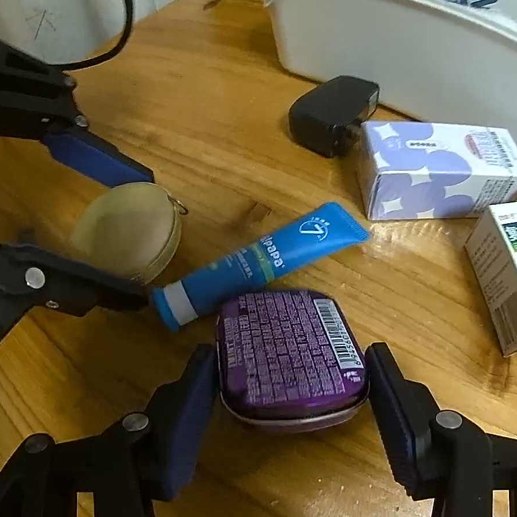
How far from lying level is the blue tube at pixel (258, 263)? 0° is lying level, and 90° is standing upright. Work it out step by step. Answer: Ends: right (358, 212); left (159, 314)
Axis, left to right (right, down, forward): (0.88, -0.45, 0.15)
Up: (-0.11, -0.47, -0.87)
Result: 1 degree.
